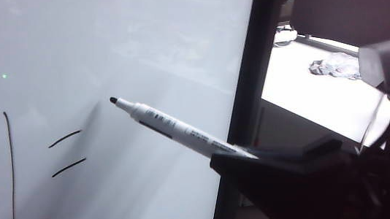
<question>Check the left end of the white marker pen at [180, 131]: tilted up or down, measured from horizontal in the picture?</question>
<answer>up</answer>
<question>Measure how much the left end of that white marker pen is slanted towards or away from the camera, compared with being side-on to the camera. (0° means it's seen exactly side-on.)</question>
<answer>away by 16 degrees</answer>
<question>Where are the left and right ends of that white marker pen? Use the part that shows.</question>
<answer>[109, 100] and [254, 163]</answer>
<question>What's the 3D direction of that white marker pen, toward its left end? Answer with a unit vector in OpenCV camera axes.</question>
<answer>x=-0.90, y=-0.37, z=0.25</answer>
